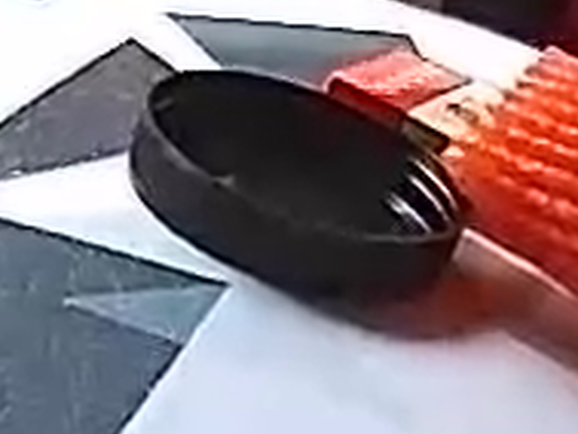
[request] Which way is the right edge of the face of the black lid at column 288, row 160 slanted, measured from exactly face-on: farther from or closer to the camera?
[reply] farther from the camera
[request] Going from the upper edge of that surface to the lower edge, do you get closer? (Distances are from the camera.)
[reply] yep
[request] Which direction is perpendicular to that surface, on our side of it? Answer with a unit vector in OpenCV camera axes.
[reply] (0.29, -0.78, -0.56)
